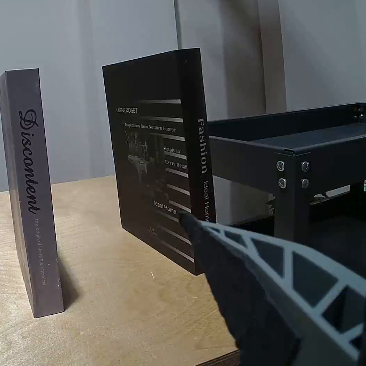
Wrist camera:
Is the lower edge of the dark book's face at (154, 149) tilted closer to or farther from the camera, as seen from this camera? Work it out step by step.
Normal (right, down, forward): x=-0.77, y=0.24, z=-0.59
Result: Farther
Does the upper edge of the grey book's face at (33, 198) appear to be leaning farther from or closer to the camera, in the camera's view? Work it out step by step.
Normal (right, down, forward): x=0.50, y=0.23, z=-0.84
Result: Closer
